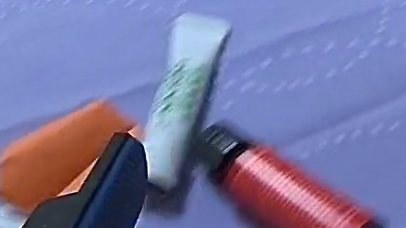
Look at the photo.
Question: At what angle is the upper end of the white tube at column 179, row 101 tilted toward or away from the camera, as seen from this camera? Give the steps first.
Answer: Ends: upper column 201, row 14; lower column 159, row 188
Axis, lower to upper (right, down, forward): x=0.14, y=-0.72, z=0.68
Result: 45° away from the camera

